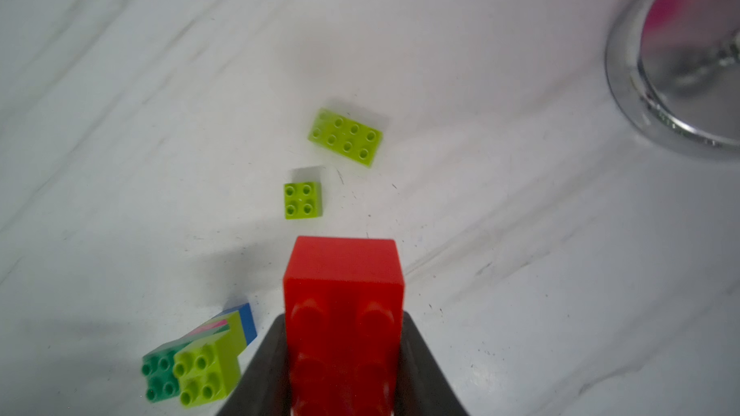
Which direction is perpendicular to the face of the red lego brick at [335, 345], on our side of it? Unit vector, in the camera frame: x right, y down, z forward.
[0.06, 0.27, -0.96]
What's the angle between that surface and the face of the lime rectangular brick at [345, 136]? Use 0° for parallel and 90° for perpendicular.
16 degrees
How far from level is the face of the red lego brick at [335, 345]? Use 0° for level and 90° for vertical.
17 degrees
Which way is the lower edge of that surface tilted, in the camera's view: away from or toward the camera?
away
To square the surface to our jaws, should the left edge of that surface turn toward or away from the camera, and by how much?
turn it toward the camera by 2 degrees
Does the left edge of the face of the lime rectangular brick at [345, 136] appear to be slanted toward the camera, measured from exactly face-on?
no
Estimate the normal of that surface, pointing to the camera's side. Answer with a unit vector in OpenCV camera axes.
[-0.08, 0.02, -1.00]
